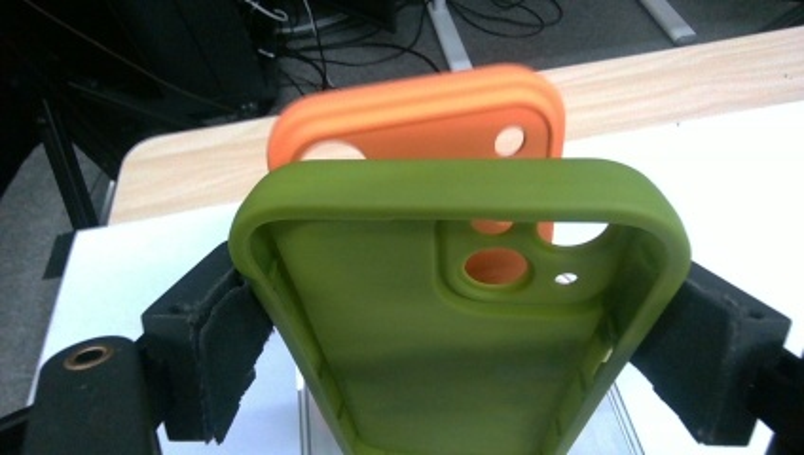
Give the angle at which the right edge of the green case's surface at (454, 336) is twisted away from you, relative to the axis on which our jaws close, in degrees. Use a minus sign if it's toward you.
-4
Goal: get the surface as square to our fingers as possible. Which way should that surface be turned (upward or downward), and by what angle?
Turn it 19° upward
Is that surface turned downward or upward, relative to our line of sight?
Downward
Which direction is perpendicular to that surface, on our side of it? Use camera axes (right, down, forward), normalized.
(-0.07, 0.59, -0.81)
